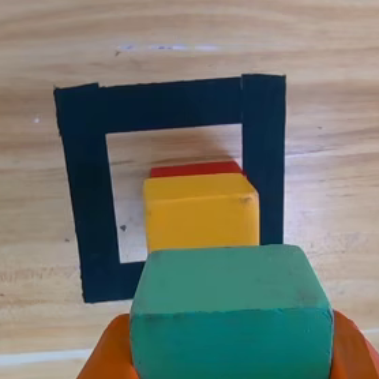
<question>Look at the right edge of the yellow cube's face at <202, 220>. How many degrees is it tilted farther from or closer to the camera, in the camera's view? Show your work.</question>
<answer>Normal (right, down, forward): (0.06, 0.19, -0.98)
Result: 5° farther from the camera</answer>
